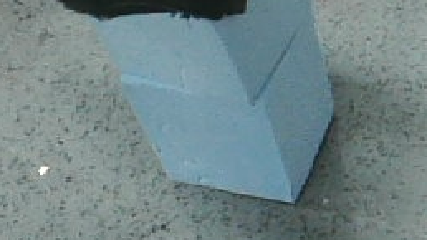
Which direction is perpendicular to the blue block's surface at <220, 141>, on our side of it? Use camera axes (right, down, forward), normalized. x=-0.40, y=0.68, z=-0.61
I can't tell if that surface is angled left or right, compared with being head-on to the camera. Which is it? left
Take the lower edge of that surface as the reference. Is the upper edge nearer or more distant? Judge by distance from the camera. nearer
